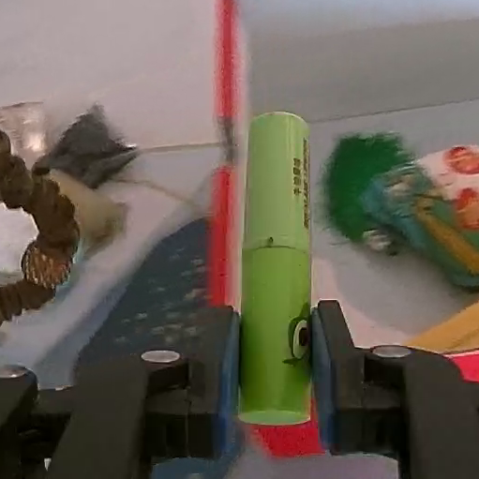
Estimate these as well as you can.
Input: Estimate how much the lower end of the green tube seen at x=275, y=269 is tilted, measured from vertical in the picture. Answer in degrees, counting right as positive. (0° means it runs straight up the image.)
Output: -2
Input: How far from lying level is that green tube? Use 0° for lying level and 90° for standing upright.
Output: 1 degree
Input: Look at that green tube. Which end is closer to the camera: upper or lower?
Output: lower
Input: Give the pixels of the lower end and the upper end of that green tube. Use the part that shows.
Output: x=270, y=424 and x=279, y=112
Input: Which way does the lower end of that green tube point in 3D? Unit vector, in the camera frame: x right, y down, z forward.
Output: [-0.06, 0.83, -0.56]
